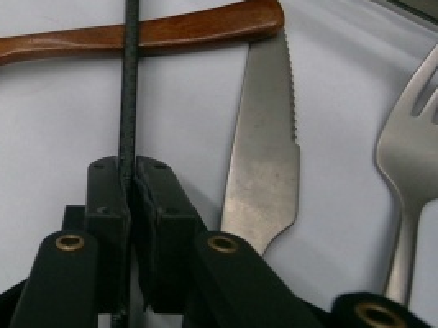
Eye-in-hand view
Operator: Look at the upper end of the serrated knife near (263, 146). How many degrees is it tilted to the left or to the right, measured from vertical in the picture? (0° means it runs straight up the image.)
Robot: right by 3°
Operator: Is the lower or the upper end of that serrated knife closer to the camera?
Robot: lower
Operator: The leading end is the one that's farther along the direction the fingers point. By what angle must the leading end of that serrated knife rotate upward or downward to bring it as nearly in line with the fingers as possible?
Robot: turn it down by 53°
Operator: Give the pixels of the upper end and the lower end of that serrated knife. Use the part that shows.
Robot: (269, 34) and (256, 254)
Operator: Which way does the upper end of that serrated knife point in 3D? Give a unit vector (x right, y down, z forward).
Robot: x=0.09, y=-0.92, z=0.38
